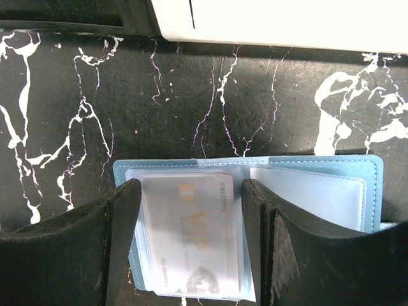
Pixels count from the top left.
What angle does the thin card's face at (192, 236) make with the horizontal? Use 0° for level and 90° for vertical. 0°
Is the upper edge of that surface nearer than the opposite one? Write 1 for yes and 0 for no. 1
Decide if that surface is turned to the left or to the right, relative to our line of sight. to the left
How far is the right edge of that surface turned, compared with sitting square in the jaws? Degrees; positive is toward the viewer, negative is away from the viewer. 12
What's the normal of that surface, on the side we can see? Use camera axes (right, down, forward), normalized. (-0.19, 0.26, -0.95)
